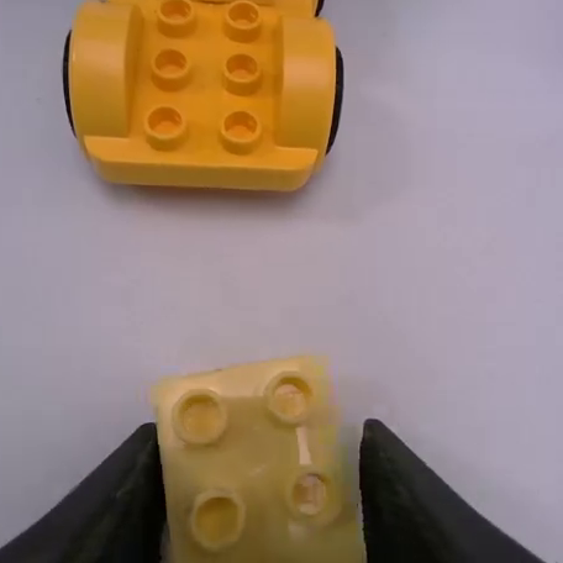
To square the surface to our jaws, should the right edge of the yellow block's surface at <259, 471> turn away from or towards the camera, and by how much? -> turn it towards the camera by 9°
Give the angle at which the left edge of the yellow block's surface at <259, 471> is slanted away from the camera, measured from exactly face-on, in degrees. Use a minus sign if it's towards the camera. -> -8
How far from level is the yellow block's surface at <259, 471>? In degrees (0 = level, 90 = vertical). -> 3°
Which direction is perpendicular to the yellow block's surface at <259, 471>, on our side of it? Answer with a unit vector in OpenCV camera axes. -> (0.18, -0.33, -0.93)
